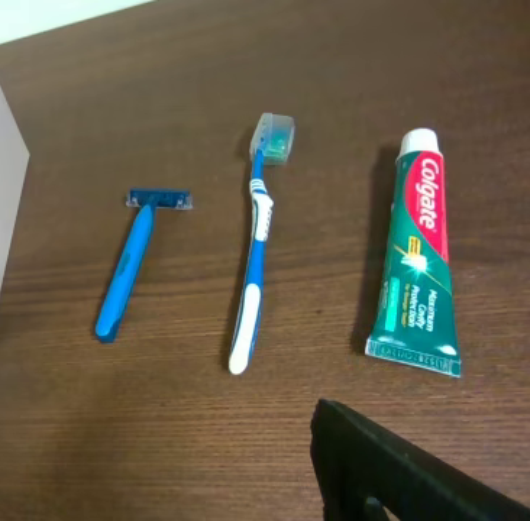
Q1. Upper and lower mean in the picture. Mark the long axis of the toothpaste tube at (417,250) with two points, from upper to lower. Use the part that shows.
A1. (420,129) and (414,371)

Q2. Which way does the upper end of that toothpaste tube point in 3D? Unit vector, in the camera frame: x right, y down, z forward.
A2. (0.15, -0.82, 0.55)

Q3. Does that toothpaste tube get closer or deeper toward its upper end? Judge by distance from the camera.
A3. Deeper.

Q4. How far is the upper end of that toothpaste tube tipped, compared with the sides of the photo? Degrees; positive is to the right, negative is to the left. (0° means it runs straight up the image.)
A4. 1

